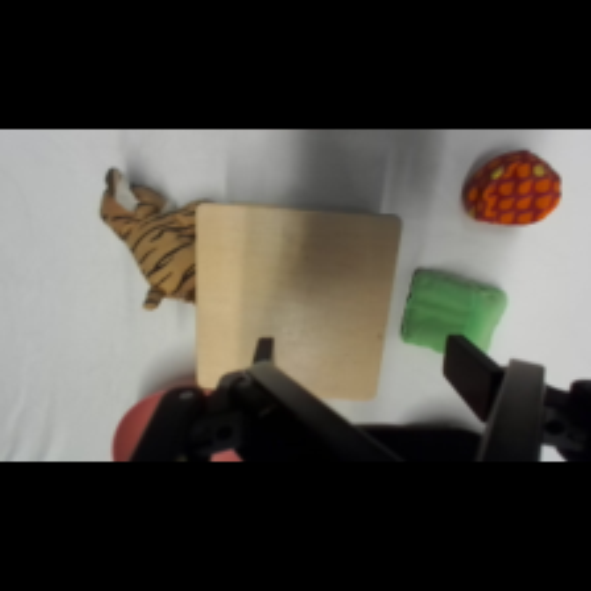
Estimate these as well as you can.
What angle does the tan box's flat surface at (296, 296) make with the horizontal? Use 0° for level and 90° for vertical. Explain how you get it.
Normal (right, down, forward): x=-0.03, y=0.21, z=-0.98
Up: x=-0.03, y=0.24, z=-0.97
Result: 2 degrees
